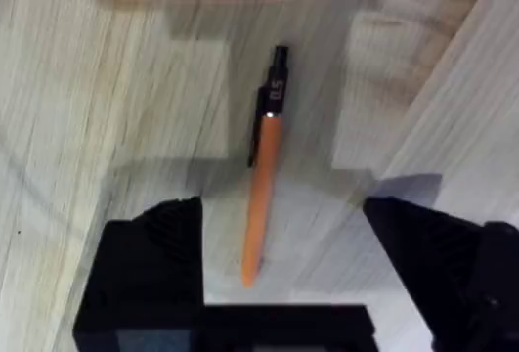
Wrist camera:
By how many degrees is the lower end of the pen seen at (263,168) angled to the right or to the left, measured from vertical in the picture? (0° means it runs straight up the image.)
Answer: To the left by 7°
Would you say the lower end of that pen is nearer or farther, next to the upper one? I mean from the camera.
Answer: Farther
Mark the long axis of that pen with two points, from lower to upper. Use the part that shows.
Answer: (248,286) and (278,46)
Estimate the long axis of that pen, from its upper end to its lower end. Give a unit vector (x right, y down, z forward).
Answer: (-0.11, 0.91, 0.39)
